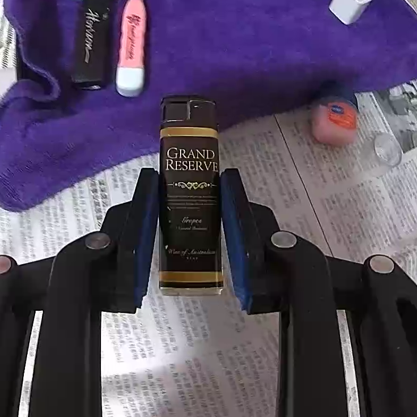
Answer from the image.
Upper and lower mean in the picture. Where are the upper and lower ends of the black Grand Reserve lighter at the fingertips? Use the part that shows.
x=190, y=96 and x=189, y=294

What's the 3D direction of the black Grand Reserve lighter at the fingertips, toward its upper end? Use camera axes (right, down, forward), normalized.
x=-0.01, y=-0.99, z=0.13

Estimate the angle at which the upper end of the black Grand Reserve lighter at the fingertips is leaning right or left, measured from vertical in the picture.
0 degrees

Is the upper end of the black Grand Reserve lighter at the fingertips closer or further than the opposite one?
further

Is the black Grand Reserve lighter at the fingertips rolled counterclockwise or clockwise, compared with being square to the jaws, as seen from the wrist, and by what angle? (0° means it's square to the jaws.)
1 degree clockwise

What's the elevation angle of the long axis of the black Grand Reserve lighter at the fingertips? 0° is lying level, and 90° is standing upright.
4 degrees

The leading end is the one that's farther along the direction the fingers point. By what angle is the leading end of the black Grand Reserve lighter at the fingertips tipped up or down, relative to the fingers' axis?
47 degrees up

